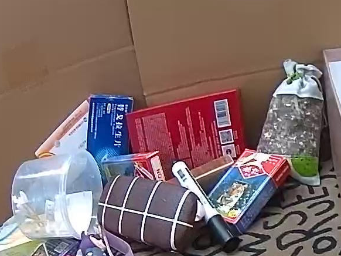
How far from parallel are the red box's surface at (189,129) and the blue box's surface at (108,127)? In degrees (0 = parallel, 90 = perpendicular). 18°.
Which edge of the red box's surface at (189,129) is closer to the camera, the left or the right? The right edge.
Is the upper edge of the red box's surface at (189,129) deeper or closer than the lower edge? Closer.
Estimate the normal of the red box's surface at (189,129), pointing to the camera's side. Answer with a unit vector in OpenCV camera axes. (-0.26, 0.16, -0.95)
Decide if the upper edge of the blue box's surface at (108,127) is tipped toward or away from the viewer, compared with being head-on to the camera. Toward the viewer.
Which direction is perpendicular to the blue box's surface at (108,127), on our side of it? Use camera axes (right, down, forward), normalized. (0.05, 0.19, -0.98)
